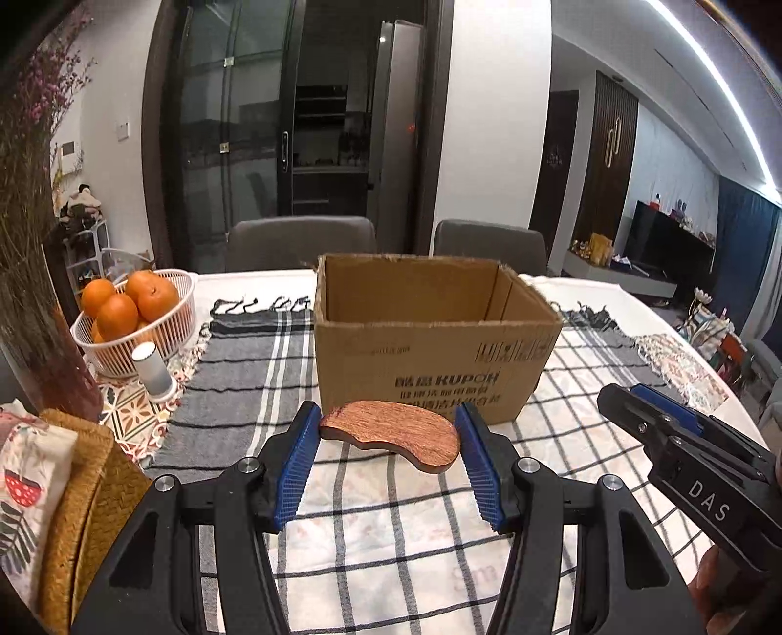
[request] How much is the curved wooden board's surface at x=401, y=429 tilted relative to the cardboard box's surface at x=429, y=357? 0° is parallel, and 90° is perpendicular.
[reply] 76 deg
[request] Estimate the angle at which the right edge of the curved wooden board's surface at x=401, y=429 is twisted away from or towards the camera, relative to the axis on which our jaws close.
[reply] towards the camera by 1 deg
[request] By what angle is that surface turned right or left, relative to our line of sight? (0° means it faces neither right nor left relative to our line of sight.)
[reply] right by 2 deg
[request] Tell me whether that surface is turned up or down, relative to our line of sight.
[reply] up
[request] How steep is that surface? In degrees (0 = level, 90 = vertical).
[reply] 16 deg
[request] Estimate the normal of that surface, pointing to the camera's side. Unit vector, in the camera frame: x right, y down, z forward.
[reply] x=0.01, y=-0.68, z=-0.73
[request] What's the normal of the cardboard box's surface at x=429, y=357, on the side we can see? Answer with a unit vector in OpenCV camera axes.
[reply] x=0.14, y=0.54, z=-0.83
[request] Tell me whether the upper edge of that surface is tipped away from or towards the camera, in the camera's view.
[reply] towards the camera
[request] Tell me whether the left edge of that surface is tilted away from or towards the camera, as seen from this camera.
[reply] towards the camera
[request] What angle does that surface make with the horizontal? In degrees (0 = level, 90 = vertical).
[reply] 90 deg
